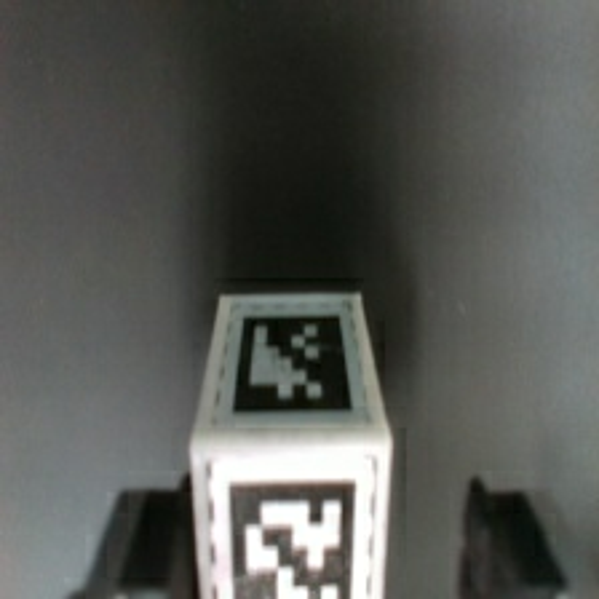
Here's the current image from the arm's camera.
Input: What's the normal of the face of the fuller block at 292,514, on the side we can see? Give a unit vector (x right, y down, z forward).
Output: x=0.04, y=0.40, z=-0.92
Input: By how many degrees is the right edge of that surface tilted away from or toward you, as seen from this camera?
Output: Away by 2°
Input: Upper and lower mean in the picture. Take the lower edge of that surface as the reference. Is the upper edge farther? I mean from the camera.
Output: Nope
